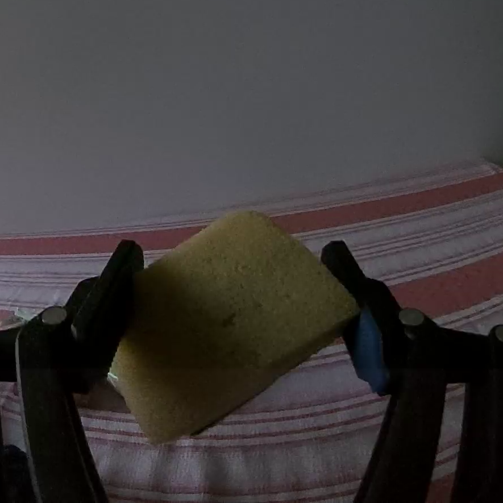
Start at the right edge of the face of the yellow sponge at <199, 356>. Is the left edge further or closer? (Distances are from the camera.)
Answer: further
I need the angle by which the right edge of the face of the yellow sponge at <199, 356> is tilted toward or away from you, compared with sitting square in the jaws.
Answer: toward by 13°
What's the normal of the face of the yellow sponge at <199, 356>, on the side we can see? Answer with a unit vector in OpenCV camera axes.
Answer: x=-0.16, y=-0.23, z=-0.96
